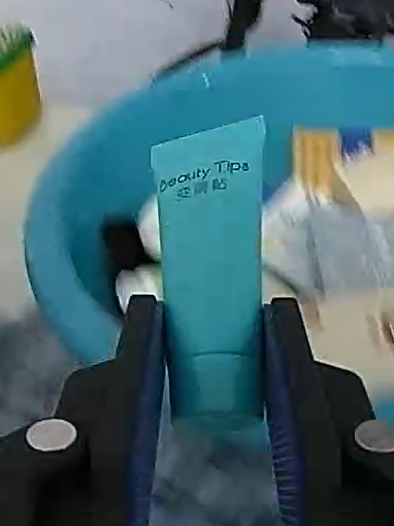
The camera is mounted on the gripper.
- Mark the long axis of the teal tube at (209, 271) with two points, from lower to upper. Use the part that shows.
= (212, 423) and (206, 118)
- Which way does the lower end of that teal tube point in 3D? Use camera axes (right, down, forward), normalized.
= x=0.01, y=0.87, z=-0.49
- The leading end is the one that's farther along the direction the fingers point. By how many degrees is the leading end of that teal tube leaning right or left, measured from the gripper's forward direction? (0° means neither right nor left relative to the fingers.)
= Left by 1°.
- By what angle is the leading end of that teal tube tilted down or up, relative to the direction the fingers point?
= Up by 36°.
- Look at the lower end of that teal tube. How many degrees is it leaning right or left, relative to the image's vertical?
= Right by 1°.
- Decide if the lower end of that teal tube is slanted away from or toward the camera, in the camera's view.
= Toward.
